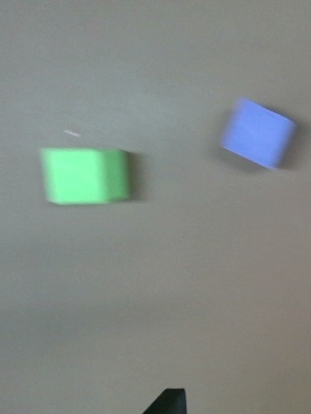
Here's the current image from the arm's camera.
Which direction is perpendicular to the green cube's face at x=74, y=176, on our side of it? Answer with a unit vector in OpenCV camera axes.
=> [-0.34, 0.14, -0.93]
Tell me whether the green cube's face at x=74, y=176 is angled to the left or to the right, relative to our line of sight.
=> left
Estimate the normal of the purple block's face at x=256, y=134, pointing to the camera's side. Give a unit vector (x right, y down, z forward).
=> [-0.33, 0.14, -0.93]
